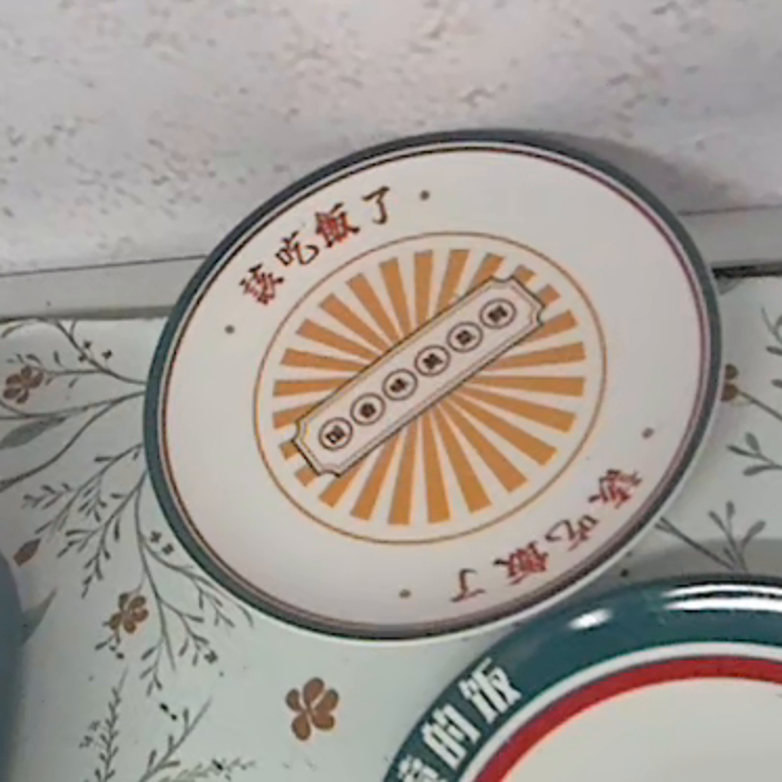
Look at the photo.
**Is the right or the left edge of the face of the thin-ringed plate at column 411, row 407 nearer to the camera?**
Right

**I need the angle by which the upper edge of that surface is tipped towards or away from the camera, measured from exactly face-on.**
34° away

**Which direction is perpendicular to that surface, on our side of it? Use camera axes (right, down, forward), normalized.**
(-0.24, -0.55, -0.80)

